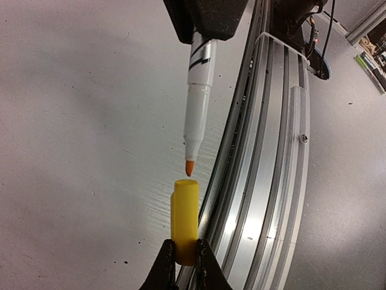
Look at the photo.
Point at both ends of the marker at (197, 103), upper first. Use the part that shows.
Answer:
(205, 31) and (189, 176)
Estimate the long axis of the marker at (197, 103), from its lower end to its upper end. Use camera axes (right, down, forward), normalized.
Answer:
x=0.11, y=-0.97, z=-0.22
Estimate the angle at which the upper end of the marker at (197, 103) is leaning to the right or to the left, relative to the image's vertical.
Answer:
To the right by 6°
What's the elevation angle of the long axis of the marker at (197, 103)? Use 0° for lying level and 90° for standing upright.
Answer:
34°
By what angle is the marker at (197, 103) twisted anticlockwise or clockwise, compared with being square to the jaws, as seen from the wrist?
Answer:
Clockwise by 7°
